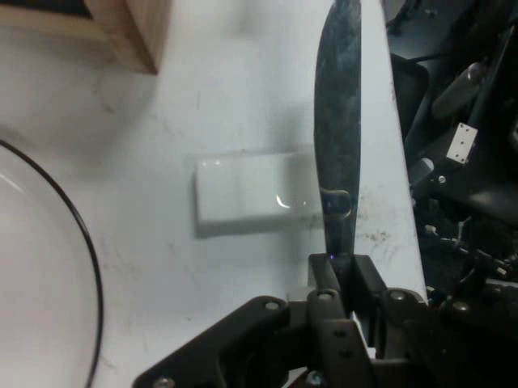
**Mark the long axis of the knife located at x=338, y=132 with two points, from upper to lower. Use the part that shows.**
x=336, y=0 and x=340, y=255

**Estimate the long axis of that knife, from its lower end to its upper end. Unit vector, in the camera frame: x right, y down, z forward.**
(-0.04, -0.99, -0.12)

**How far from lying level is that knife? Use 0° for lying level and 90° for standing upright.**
16 deg

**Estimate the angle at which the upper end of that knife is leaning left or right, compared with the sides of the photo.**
1 deg left

